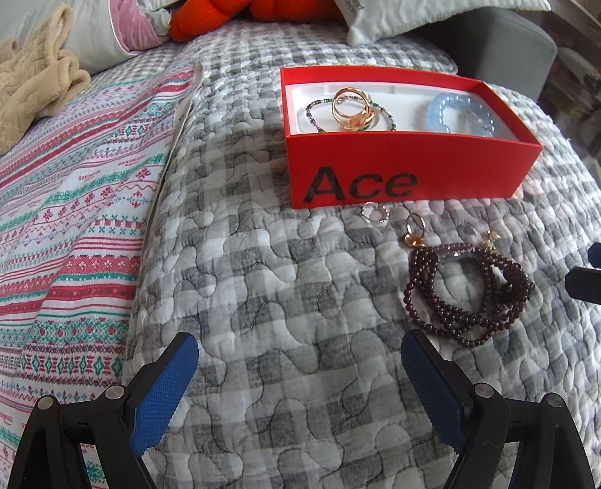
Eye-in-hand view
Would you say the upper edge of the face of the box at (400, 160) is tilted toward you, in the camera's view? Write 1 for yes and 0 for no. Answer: 1
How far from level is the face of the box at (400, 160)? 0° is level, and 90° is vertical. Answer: 89 deg
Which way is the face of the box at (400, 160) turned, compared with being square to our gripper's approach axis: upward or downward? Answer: down
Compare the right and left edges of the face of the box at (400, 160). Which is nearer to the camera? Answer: left
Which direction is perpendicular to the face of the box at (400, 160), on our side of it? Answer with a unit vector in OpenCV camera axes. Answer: (0.08, 0.85, -0.52)
